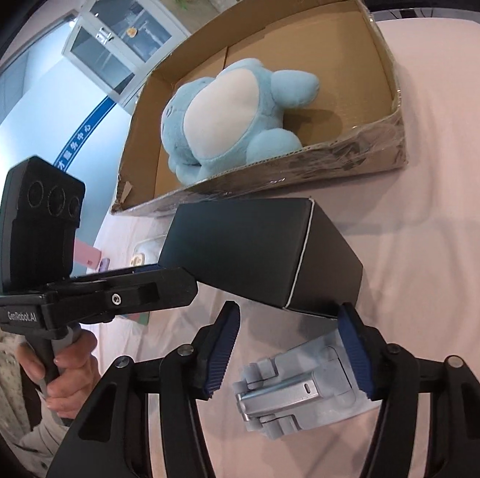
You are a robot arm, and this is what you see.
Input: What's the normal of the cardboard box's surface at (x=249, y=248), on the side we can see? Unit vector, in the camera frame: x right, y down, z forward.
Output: [-0.63, -0.35, -0.70]
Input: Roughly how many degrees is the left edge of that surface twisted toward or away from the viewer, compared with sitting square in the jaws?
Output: 29° away
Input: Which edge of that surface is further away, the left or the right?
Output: left
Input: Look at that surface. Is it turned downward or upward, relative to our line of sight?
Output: up
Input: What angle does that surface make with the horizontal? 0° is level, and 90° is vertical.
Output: 5°
